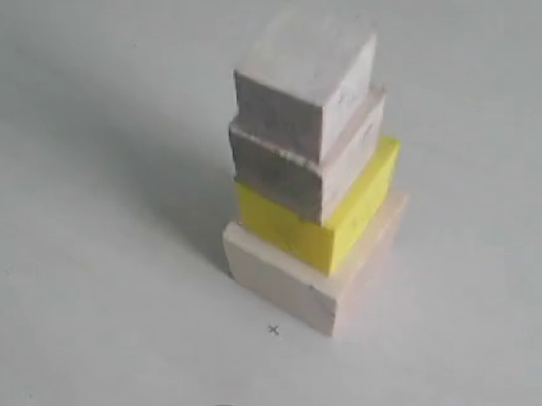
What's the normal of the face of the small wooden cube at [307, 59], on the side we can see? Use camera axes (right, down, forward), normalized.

x=-0.12, y=-0.44, z=-0.89

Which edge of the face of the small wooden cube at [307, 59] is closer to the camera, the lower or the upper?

Lower.

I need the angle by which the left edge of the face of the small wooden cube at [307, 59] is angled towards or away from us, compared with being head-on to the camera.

6° away.

